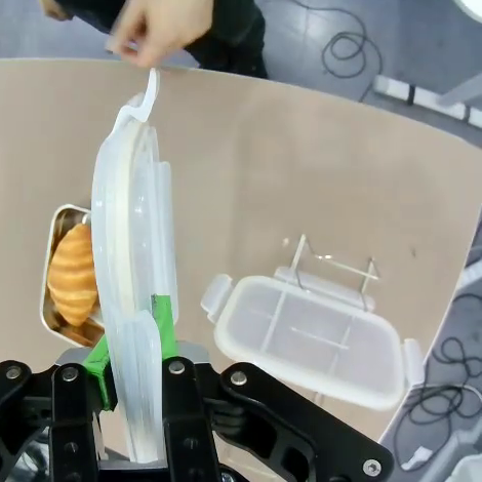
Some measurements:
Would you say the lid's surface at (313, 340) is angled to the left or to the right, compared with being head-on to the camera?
To the right.
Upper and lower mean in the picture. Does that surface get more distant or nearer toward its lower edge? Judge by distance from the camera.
Nearer.
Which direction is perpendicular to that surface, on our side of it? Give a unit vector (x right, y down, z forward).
x=0.24, y=-0.88, z=-0.40
